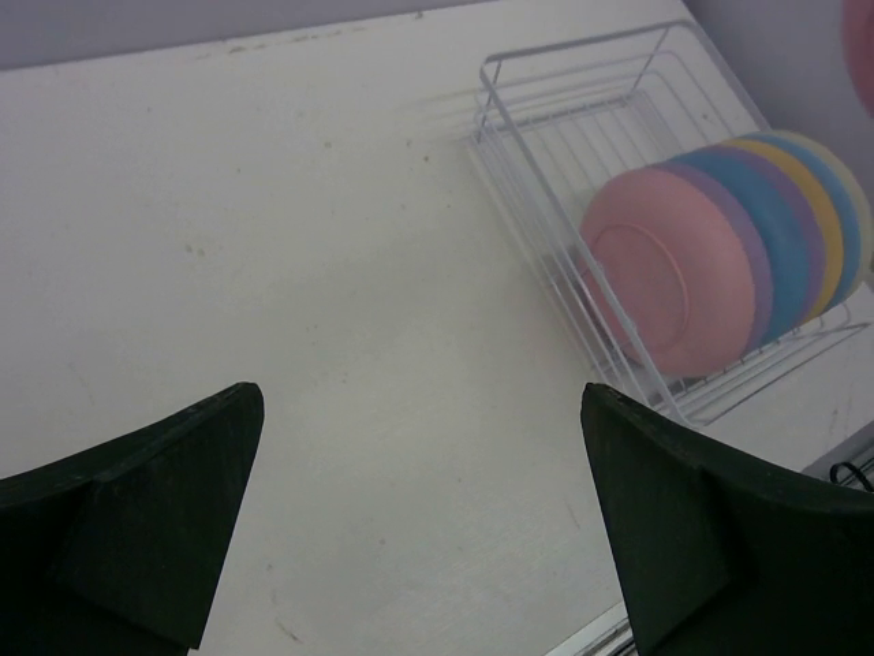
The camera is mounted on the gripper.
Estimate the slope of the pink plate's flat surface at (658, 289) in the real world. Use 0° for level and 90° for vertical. 88°
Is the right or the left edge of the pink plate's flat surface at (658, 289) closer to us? right
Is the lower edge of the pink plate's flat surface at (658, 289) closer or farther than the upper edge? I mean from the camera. farther
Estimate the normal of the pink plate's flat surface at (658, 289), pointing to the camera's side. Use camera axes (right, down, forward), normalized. x=-0.85, y=0.39, z=-0.35
